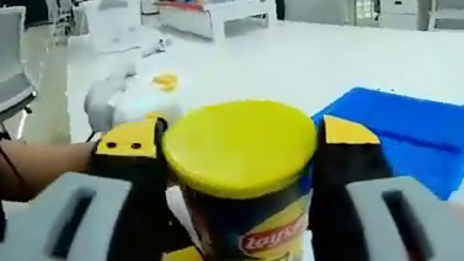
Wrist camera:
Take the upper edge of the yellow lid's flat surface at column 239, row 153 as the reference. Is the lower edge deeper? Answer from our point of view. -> No
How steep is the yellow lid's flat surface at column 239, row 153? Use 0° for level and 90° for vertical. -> 7 degrees
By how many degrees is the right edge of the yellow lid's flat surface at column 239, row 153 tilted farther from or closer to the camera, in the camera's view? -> Closer by 2 degrees
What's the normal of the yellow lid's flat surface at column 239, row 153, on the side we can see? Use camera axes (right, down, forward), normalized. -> x=-0.03, y=-0.78, z=-0.63
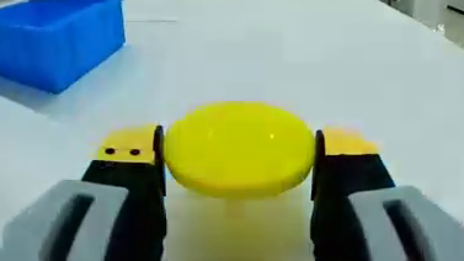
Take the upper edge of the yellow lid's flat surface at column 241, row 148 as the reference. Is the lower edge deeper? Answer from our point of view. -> No
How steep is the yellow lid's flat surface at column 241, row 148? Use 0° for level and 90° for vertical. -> 6 degrees
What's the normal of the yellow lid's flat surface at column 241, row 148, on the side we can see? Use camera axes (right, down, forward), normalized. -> x=-0.01, y=-0.70, z=-0.71
